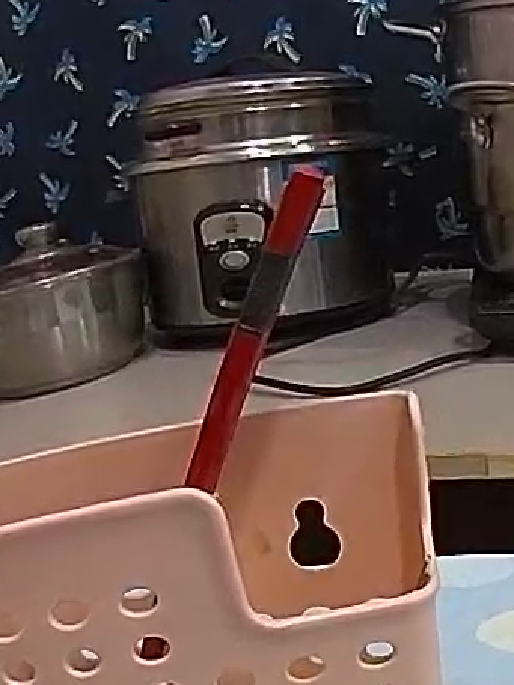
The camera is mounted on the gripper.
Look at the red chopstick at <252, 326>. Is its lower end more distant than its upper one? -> Yes
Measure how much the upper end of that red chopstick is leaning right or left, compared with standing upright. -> Right by 27°
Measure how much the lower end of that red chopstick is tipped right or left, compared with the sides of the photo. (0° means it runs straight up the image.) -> Left by 20°
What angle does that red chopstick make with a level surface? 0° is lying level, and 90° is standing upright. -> 63°
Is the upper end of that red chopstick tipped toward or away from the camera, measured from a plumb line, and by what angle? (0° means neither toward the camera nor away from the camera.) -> Toward by 6°
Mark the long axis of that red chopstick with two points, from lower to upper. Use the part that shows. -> <197, 489> and <314, 167>
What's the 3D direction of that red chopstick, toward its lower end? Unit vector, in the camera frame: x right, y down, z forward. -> x=-0.30, y=0.92, z=0.26
